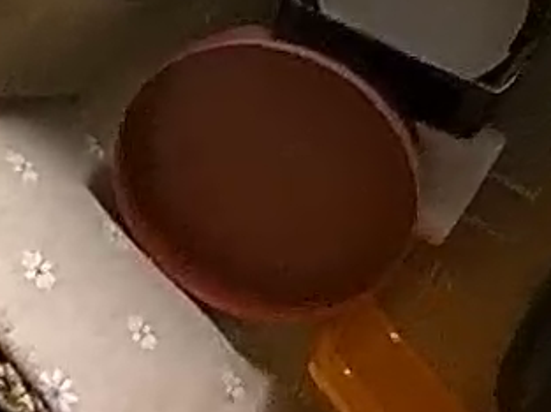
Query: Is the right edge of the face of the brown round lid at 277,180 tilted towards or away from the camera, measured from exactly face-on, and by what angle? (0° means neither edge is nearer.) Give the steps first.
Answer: Normal (right, down, forward): x=-0.22, y=0.38, z=-0.90
Result: Towards the camera by 13°
